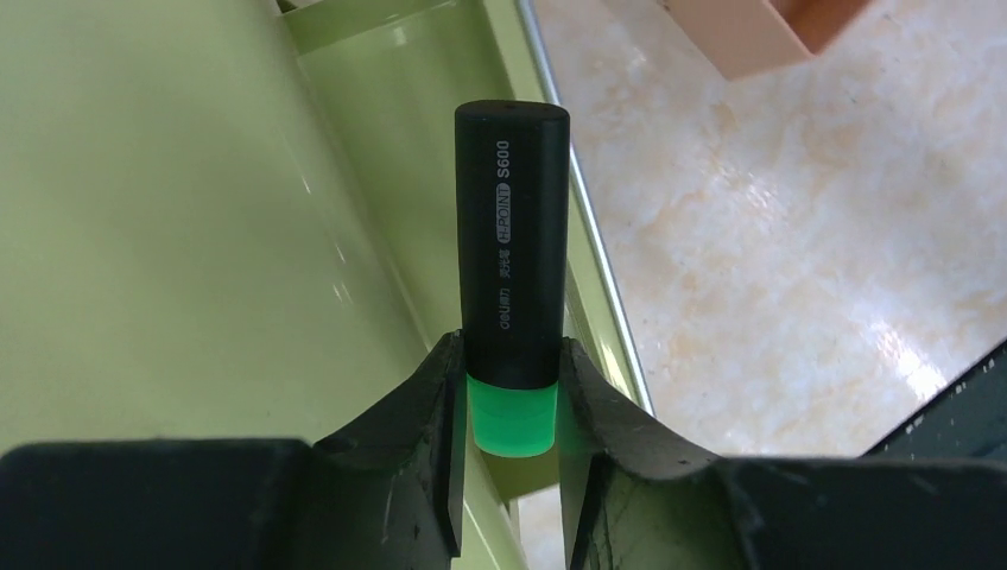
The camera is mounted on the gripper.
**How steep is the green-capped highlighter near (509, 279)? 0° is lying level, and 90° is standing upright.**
12°

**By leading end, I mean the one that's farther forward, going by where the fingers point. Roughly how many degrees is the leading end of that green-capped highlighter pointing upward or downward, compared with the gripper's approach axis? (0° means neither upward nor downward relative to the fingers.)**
67° upward

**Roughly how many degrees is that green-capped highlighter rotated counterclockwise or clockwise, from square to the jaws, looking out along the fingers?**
0°

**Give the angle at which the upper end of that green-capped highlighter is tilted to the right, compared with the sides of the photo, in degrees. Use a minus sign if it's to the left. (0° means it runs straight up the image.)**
0

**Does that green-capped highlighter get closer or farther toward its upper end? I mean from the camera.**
closer

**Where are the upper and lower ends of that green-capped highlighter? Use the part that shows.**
(508, 101) and (509, 456)

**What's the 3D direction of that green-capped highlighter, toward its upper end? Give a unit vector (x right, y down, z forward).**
x=-0.01, y=-0.89, z=-0.45

